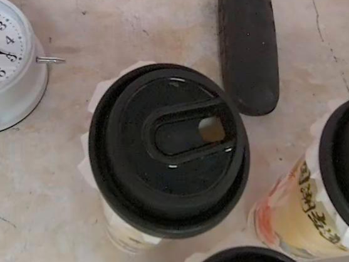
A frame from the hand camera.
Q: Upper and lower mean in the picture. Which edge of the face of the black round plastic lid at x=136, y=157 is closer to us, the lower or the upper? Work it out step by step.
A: Normal (right, down, forward): [0.21, -0.34, -0.92]
Result: The lower edge.
